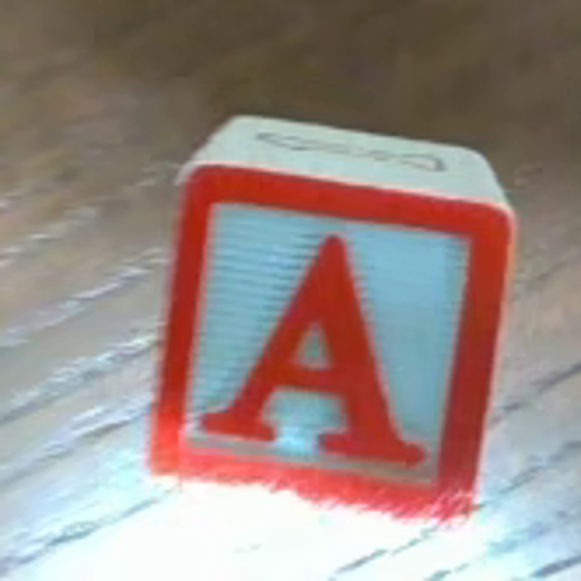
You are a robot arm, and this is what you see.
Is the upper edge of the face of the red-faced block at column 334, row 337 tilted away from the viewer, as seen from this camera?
No.
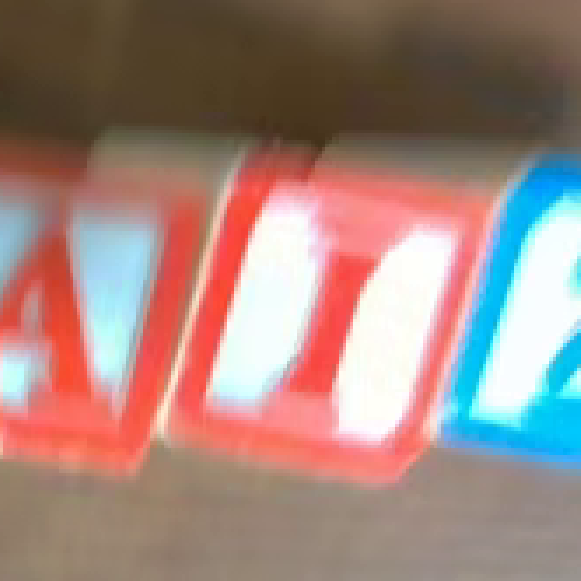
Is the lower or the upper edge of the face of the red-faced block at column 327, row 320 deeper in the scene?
Lower.
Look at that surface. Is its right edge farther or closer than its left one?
Farther.
